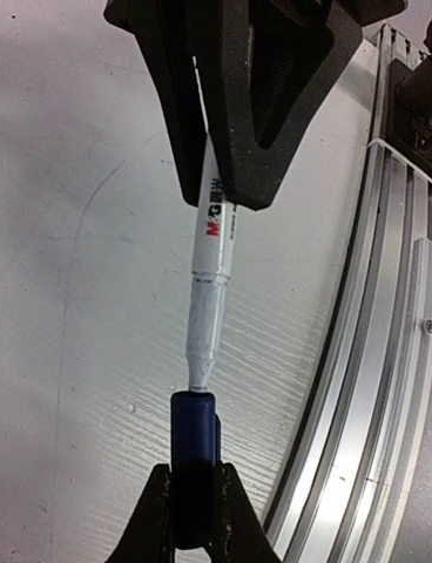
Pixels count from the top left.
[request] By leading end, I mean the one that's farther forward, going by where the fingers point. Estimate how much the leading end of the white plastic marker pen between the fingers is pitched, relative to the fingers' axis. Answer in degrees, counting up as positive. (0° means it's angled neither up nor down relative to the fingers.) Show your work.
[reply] Ends: upper (x=218, y=138); lower (x=200, y=392)
Axis, lower to upper (right, down, forward): (0.07, -1.00, 0.07)
Fingers: (-0.04, -0.44, 0.90)
Result: 60
